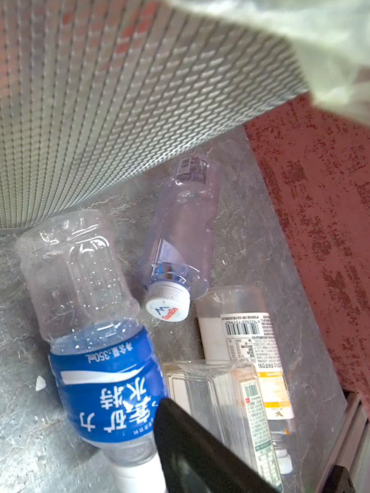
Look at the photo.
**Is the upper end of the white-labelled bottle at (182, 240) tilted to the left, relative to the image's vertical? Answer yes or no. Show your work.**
Ends: upper (202, 154); lower (163, 320)
Result: no

